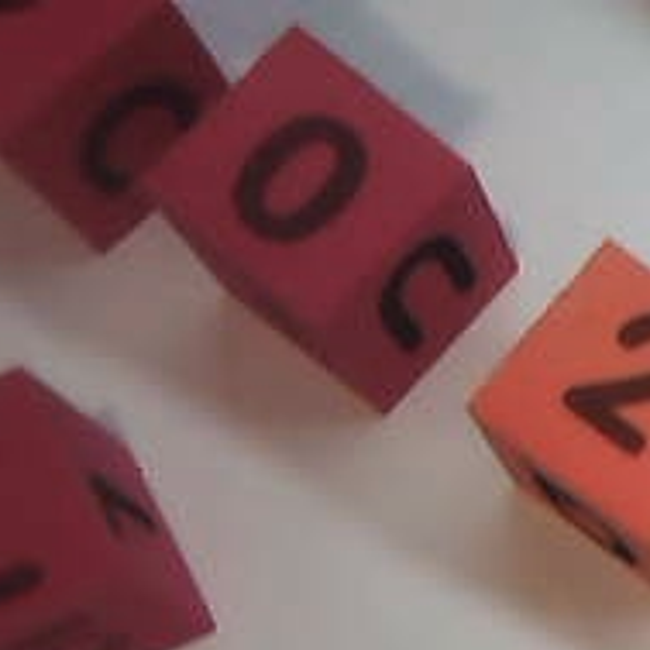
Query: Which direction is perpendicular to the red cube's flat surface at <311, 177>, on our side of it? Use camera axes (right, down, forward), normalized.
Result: x=-0.28, y=-0.38, z=-0.88
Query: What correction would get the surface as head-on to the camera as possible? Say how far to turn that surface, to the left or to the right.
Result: Turn it to the right by 18°.
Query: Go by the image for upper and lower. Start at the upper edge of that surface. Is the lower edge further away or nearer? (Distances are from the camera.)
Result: Nearer.
